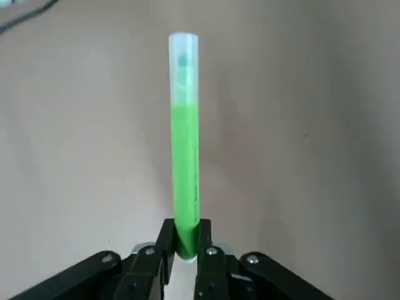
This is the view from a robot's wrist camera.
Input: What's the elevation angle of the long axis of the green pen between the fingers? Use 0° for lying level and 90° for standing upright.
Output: 11°
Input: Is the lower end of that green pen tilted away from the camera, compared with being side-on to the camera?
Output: yes
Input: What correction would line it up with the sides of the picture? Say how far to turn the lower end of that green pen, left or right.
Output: turn it 1° left
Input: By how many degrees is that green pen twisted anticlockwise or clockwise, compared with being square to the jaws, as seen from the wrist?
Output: 0°
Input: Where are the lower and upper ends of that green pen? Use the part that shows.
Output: x=187, y=260 and x=183, y=32
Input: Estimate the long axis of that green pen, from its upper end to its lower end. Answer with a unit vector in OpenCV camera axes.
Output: (0.00, 0.99, 0.15)
